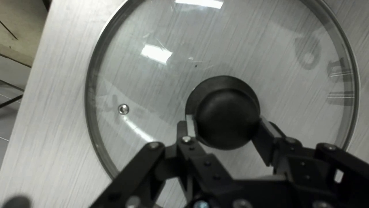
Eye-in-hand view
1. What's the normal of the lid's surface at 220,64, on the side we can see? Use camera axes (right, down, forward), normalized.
(-0.03, 0.17, -0.98)
